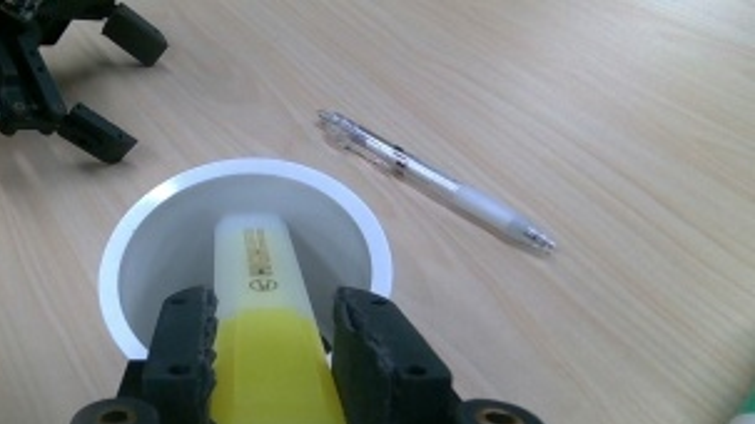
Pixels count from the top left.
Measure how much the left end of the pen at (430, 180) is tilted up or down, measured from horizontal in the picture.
29 deg up
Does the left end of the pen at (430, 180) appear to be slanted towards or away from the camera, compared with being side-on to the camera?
away
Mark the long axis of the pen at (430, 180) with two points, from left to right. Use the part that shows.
(316, 117) and (554, 248)
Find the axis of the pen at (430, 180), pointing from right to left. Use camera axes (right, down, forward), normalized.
x=-0.79, y=-0.50, z=0.35
